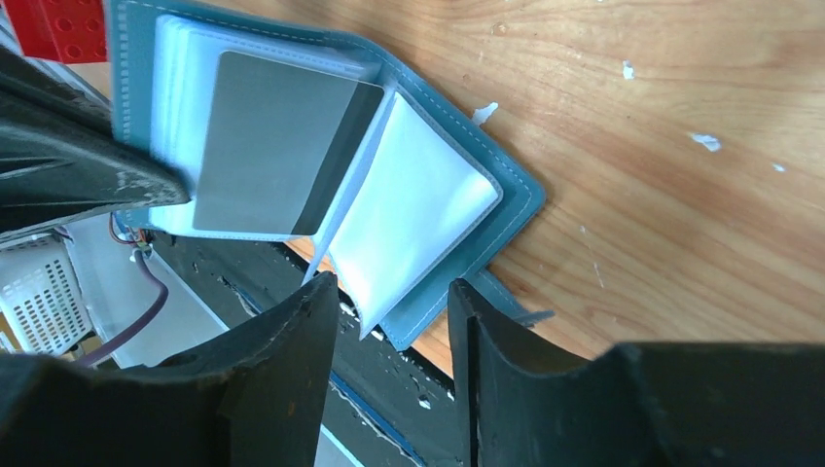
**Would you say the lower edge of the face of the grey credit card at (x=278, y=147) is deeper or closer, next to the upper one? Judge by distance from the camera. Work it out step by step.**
Normal (right, down, forward): [0.31, 0.77, -0.55]
Result: Deeper.

